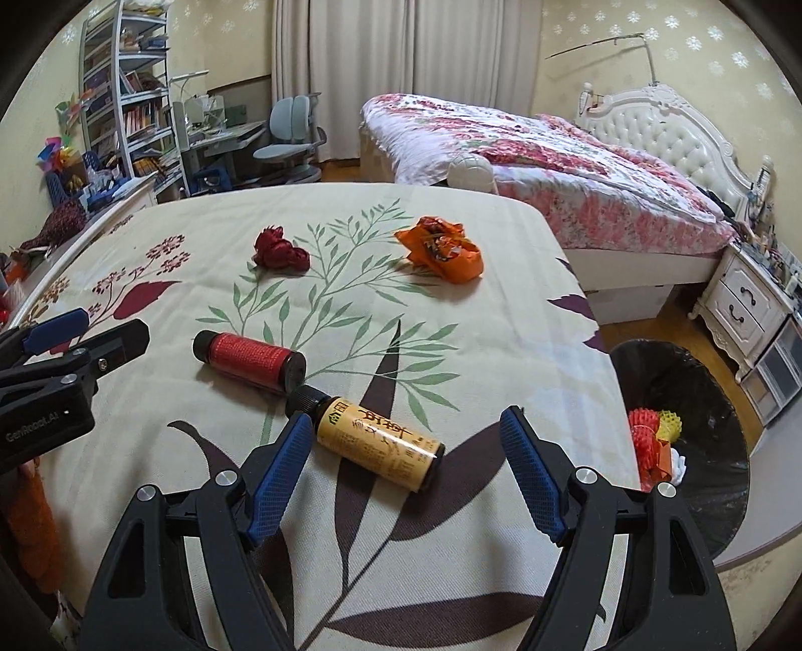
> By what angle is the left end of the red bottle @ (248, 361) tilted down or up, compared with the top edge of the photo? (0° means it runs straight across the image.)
up by 19°
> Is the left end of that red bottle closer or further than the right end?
further
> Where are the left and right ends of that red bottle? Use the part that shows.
(193, 341) and (305, 379)
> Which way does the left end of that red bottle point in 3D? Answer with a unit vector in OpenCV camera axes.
x=-0.96, y=-0.20, z=0.18
